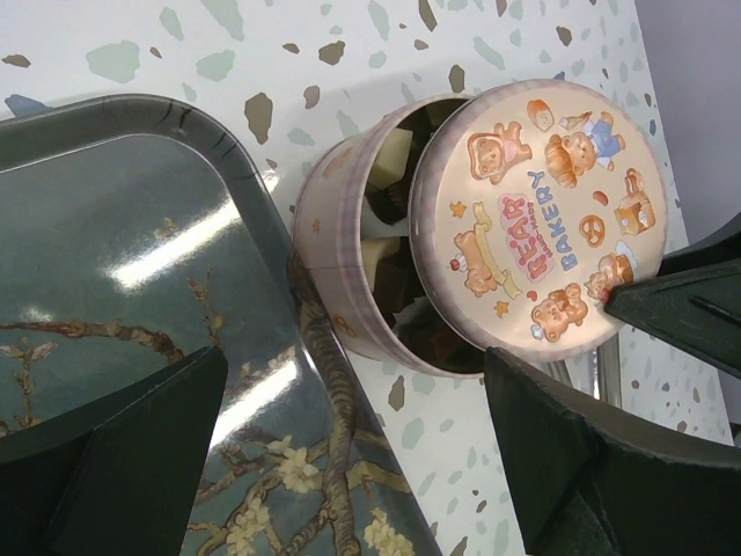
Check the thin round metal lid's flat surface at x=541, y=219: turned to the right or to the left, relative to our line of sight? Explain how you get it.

Normal (right, down, forward): [0.26, 0.05, -0.97]
Result: to the right

